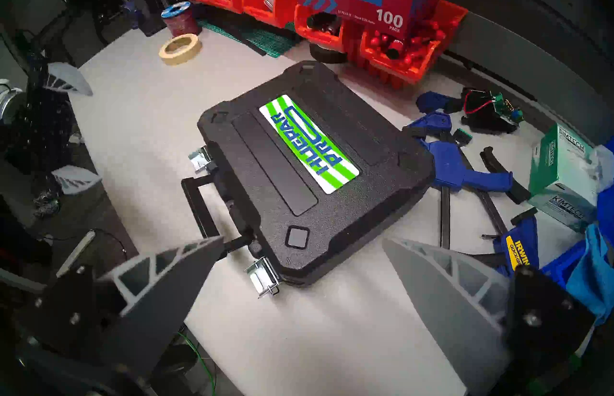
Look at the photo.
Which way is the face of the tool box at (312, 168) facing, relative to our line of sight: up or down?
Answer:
Up
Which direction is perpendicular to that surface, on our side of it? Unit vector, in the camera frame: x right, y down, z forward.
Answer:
x=-0.08, y=-0.39, z=-0.92
